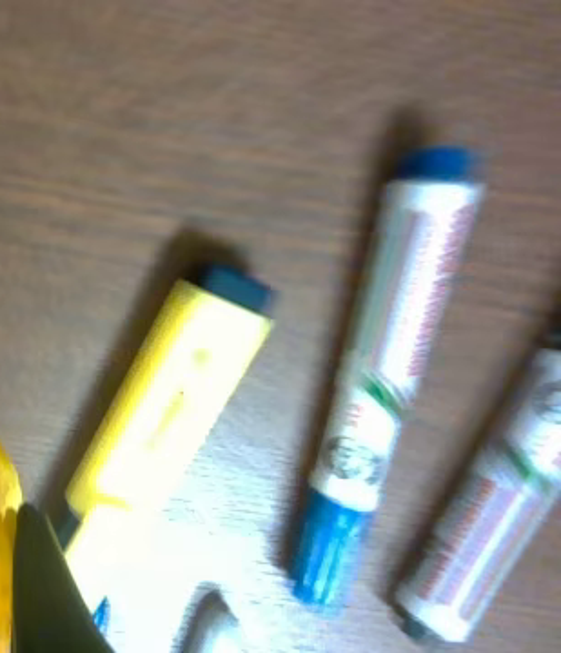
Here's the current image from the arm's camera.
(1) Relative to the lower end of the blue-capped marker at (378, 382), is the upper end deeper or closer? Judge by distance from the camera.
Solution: Closer.
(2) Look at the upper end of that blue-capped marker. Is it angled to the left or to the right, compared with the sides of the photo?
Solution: Right.
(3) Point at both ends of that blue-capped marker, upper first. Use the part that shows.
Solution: (454, 147) and (306, 603)
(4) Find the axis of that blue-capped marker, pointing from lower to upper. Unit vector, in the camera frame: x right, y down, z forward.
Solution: (0.23, -0.96, -0.19)
